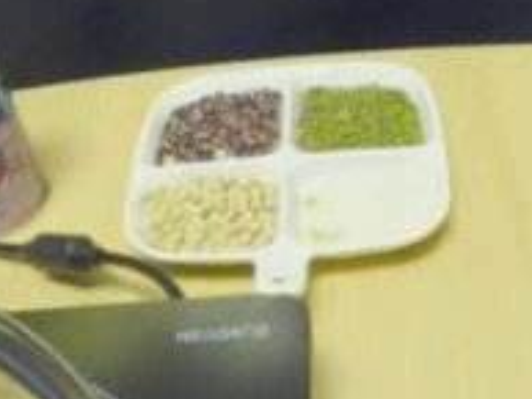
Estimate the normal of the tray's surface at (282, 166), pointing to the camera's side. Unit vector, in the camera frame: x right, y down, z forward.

x=-0.18, y=-0.73, z=-0.66

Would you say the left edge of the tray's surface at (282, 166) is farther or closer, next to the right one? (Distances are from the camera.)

Farther

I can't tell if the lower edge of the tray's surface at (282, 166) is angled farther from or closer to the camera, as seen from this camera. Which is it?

Closer

